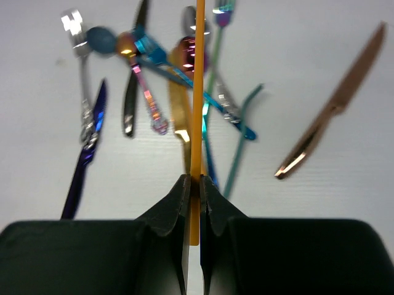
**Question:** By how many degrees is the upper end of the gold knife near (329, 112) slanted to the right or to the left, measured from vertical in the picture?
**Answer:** Right by 36 deg

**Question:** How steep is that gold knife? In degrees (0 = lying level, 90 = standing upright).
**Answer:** 0 deg

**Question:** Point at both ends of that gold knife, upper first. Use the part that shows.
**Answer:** (392, 25) and (280, 180)

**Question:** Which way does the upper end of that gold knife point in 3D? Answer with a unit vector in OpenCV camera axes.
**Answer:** [0.60, -0.80, 0.02]

